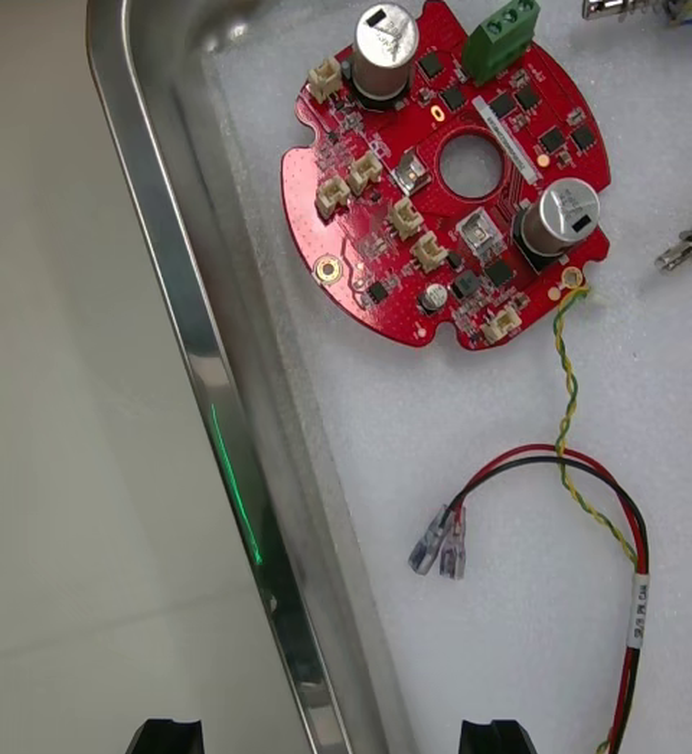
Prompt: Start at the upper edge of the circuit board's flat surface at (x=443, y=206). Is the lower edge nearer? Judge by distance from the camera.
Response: Yes.

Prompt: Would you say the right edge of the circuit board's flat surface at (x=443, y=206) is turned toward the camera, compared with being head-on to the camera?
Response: No.

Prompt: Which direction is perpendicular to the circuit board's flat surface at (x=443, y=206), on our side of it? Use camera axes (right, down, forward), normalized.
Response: [0.08, -0.10, -0.99]

